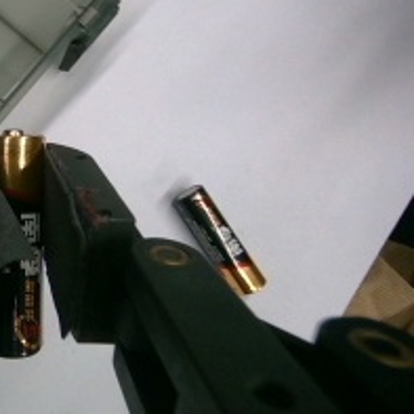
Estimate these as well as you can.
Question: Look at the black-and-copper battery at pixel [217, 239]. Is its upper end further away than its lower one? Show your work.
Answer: Ends: upper [184, 190]; lower [254, 292]
Axis, lower to upper (right, down, forward): [-0.50, -0.83, -0.24]
Result: No

